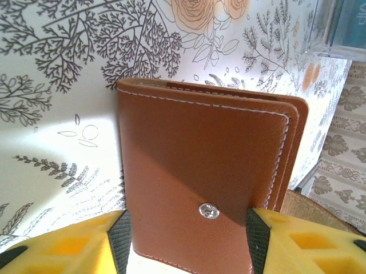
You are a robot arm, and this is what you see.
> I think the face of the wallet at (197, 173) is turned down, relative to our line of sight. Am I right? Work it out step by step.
Normal (right, down, forward): (-0.31, 0.40, -0.87)
Result: yes
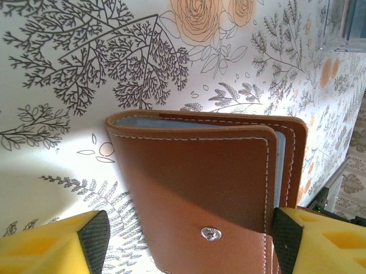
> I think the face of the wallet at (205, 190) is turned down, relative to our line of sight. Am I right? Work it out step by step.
Normal (right, down, forward): (-0.30, 0.50, -0.81)
Result: yes
